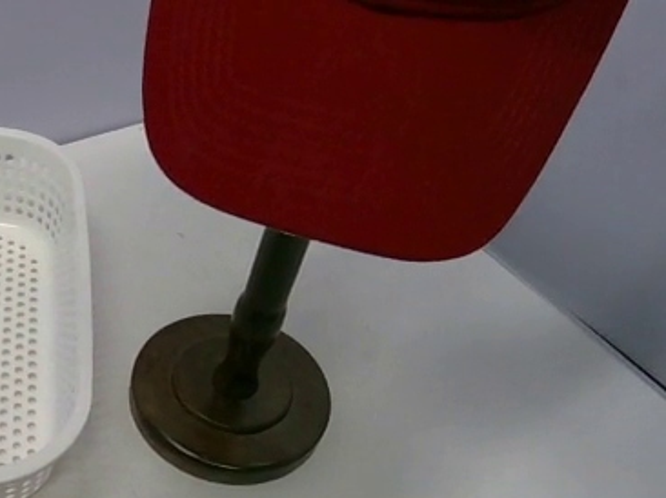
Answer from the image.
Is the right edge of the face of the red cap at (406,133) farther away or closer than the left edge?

Farther away

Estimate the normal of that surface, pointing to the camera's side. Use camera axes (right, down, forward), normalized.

(0.15, 0.17, -0.97)

